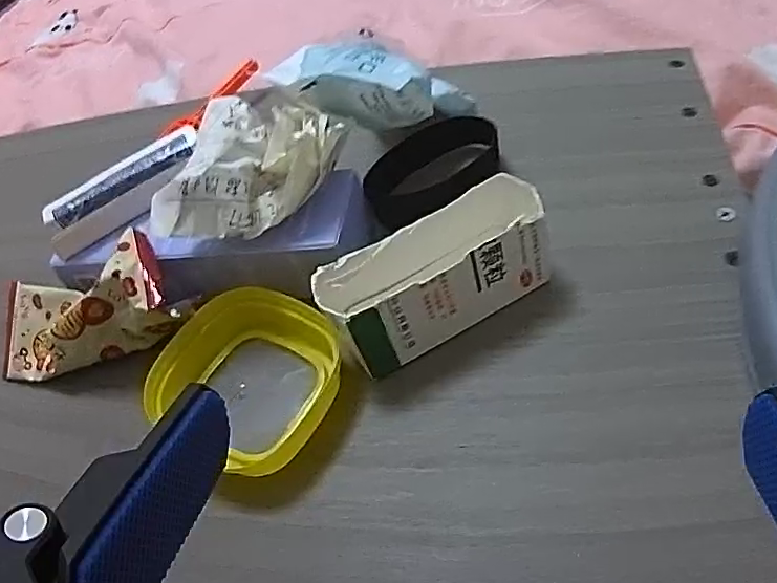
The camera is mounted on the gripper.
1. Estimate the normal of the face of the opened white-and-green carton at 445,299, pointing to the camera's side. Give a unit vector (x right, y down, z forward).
(0.40, 0.59, -0.70)
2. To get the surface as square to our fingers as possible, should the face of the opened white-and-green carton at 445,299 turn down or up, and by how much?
Turn it up by 21 degrees.
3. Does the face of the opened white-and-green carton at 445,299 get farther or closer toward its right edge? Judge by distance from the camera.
Farther.
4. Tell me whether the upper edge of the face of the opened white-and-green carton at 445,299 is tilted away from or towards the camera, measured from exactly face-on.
Towards.
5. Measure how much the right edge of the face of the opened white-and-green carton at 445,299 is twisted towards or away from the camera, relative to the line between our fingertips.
Away by 31 degrees.
